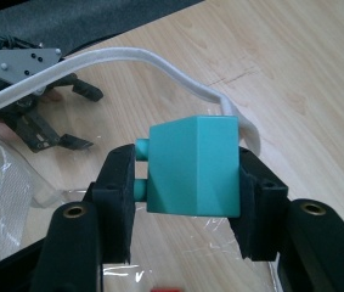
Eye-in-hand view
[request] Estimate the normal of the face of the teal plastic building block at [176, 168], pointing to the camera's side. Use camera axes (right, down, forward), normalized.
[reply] [-0.63, -0.13, -0.77]
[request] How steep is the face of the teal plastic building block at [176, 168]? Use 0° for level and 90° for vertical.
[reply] 40°.
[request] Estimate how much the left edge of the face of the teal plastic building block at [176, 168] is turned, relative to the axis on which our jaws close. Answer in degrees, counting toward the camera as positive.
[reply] -43
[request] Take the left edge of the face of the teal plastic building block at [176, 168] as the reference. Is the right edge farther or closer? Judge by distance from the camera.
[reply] Closer.
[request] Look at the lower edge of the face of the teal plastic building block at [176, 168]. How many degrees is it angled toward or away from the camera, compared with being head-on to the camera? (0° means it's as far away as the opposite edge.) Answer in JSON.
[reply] {"direction": "toward", "degrees": 5}
